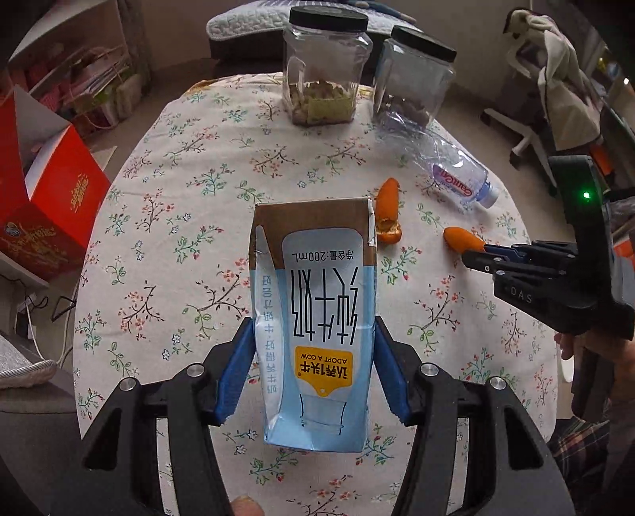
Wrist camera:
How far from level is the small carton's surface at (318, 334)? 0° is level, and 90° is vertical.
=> 27 degrees
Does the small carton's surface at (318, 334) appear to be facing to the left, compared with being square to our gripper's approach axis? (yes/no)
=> yes
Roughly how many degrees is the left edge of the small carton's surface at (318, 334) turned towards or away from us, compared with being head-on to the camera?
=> away by 12 degrees
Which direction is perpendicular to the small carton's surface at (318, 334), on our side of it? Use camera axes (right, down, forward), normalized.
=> (-0.20, -0.06, -0.98)
